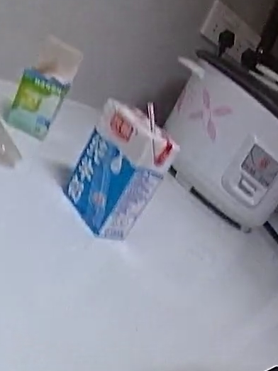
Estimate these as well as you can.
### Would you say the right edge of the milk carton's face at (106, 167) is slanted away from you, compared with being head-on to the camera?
no

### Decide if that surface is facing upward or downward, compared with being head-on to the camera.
up

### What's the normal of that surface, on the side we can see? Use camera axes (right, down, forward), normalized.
(-0.63, -0.11, -0.77)

